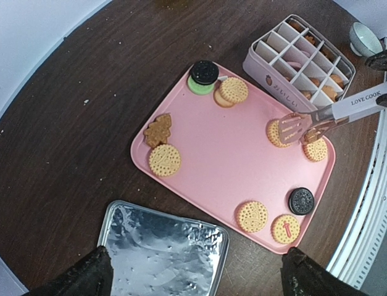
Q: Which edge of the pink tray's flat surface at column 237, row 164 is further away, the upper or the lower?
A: the upper edge
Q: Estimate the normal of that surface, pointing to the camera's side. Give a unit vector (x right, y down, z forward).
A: [0.06, -0.24, -0.97]
